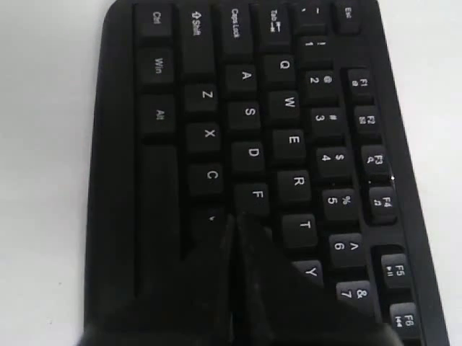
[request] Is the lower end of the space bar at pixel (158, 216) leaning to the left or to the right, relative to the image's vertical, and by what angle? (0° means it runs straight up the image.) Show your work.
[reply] Ends: lower (158, 293); upper (157, 145)
Result: 0°
